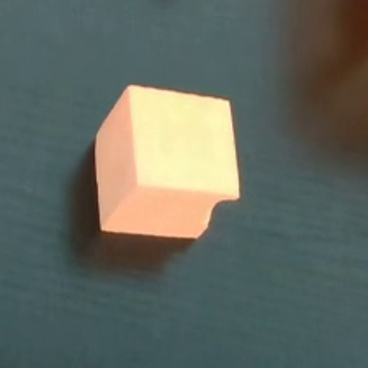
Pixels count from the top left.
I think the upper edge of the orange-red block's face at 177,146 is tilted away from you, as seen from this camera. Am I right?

Yes

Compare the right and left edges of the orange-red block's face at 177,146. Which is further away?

The right edge

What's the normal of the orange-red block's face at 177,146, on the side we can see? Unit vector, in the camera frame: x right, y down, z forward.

[0.38, -0.44, -0.81]

